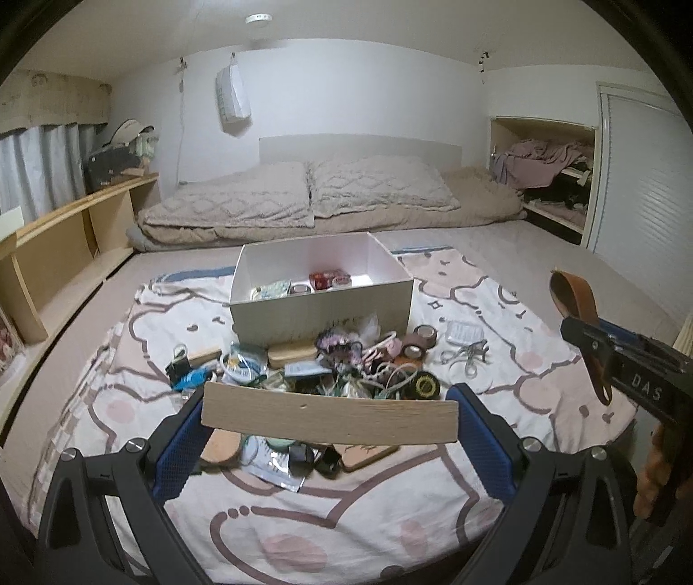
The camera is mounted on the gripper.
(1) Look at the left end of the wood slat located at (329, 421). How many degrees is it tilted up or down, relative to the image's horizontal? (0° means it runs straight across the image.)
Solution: up by 4 deg
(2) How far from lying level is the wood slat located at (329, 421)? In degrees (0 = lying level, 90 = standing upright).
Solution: 6 deg
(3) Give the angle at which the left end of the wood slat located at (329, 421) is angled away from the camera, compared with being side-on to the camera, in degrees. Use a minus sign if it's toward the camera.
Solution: -4
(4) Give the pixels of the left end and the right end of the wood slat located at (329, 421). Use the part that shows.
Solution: (202, 403) and (458, 422)
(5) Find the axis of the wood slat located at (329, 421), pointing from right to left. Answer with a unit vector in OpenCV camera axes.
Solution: (-0.99, -0.09, -0.08)
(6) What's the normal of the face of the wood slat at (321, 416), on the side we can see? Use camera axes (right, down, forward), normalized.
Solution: (0.11, -0.39, -0.92)
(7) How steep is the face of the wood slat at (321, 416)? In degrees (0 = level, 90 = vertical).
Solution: 38 deg
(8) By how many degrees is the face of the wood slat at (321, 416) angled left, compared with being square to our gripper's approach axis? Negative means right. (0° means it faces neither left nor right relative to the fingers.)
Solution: -3
